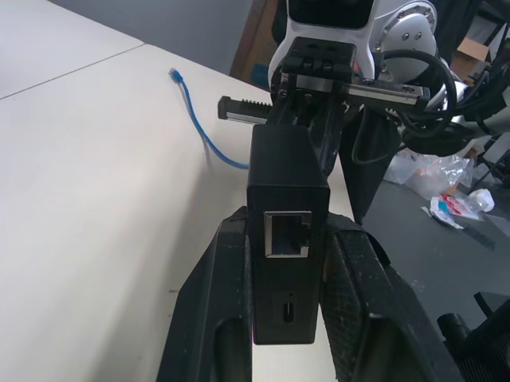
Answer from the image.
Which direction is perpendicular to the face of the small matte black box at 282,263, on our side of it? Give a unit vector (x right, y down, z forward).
[-0.03, 0.36, -0.93]

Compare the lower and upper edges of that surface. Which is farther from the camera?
Lower

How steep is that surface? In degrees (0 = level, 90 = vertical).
78 degrees

